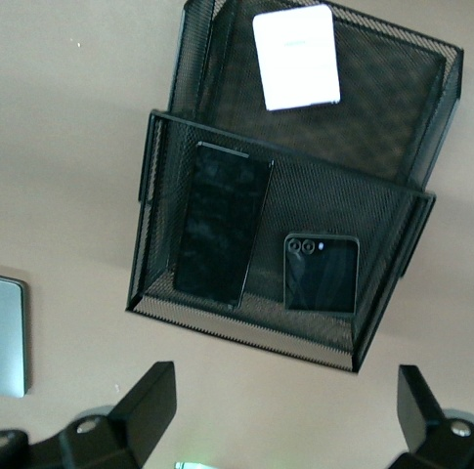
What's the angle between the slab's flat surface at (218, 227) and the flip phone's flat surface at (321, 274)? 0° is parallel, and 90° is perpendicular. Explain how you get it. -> Normal (right, down, forward): x=-0.24, y=0.33, z=-0.91
Other normal: x=-0.25, y=0.30, z=-0.92
Result: 2 degrees
